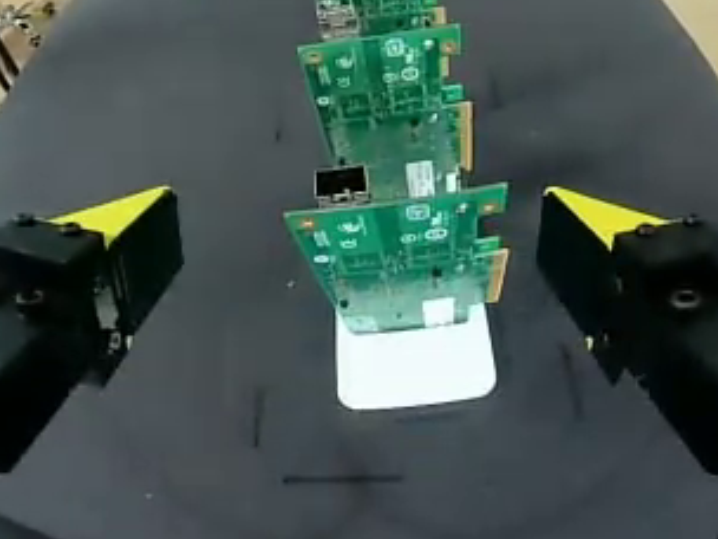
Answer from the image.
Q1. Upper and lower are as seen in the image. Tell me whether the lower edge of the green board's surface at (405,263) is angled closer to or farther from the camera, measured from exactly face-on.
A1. Farther

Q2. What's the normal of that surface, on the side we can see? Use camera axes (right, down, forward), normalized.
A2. [0.04, 0.90, -0.44]

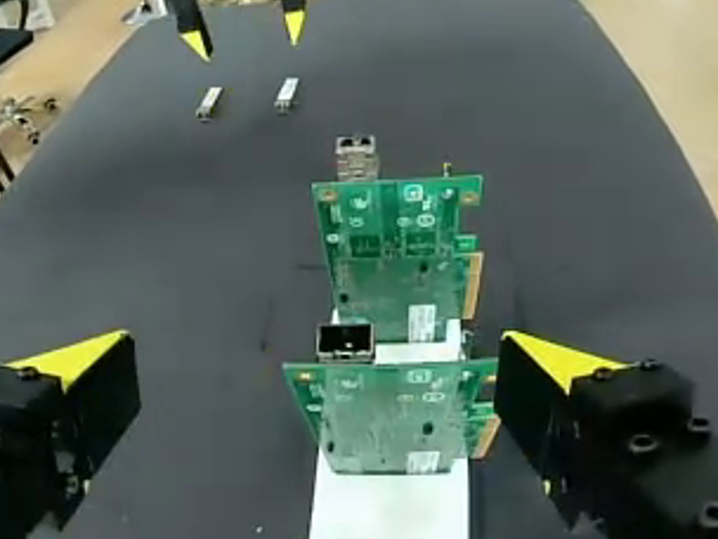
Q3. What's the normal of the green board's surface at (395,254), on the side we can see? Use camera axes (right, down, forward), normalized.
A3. [-0.04, 0.77, -0.63]

